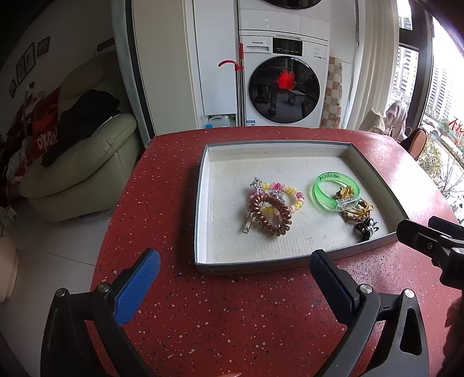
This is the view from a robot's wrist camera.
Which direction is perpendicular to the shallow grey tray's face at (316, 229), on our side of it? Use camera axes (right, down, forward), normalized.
x=-0.06, y=-0.72, z=-0.69
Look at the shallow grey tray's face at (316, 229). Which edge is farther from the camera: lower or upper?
upper
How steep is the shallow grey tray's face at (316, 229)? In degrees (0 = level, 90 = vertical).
1 degree
